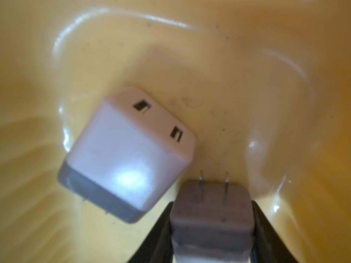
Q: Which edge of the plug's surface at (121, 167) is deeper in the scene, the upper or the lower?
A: lower
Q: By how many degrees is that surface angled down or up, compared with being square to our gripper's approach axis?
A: 9° up
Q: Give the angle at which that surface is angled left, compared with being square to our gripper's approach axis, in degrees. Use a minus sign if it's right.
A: -3
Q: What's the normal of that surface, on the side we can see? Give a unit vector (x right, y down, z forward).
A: [-0.20, 0.34, -0.92]
